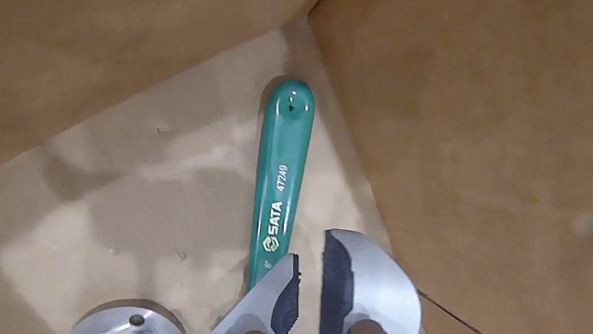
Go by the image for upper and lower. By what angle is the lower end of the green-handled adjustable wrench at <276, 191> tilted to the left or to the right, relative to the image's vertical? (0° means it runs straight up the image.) Left by 10°
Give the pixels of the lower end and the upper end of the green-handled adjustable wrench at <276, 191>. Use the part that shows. <257, 293> and <296, 80>
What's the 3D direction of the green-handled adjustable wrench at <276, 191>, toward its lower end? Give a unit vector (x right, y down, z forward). x=-0.20, y=0.98, z=0.05
